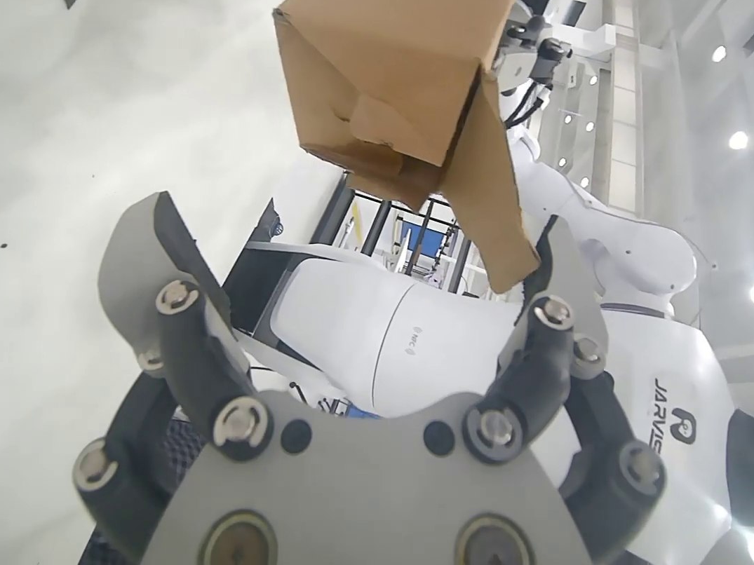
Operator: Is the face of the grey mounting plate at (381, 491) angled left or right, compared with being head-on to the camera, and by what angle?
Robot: 1° left
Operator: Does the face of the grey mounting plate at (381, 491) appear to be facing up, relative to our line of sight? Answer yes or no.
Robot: Yes
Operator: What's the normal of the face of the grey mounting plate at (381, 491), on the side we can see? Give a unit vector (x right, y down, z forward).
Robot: x=-0.02, y=-0.63, z=-0.77
